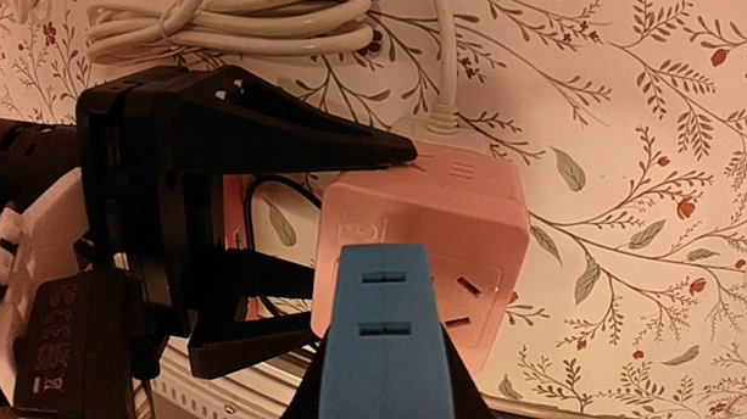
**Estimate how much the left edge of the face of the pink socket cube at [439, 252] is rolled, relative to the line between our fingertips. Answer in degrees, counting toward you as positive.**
-13

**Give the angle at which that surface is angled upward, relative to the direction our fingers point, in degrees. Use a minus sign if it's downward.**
15

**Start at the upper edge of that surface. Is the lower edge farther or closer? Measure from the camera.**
Farther.

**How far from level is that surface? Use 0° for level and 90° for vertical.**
2 degrees.

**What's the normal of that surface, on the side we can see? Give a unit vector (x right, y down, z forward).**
[-0.24, 0.36, -0.90]

